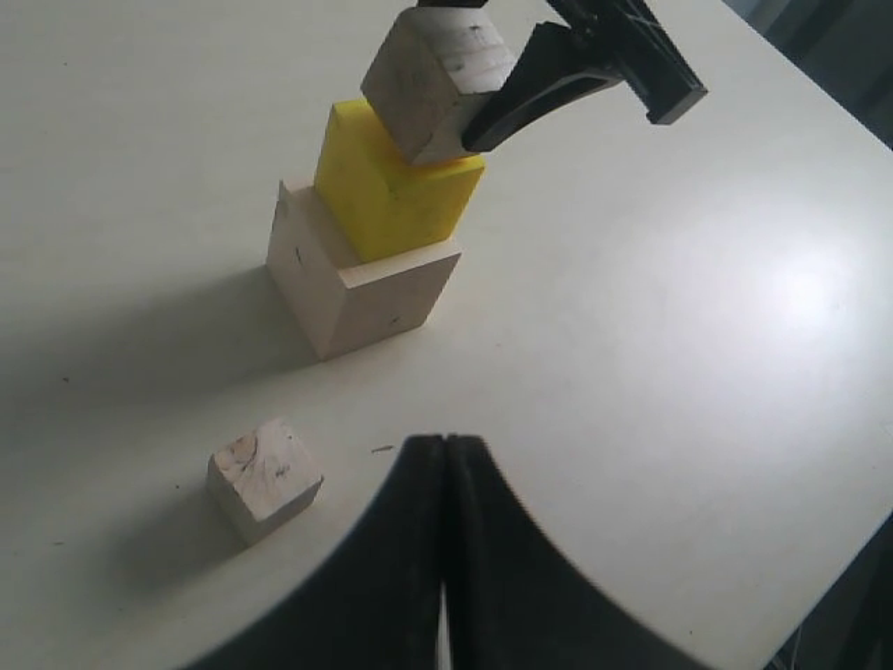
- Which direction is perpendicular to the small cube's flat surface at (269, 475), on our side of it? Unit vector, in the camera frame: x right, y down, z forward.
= x=0.33, y=-0.53, z=-0.78
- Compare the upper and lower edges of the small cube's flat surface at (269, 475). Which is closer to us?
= the lower edge
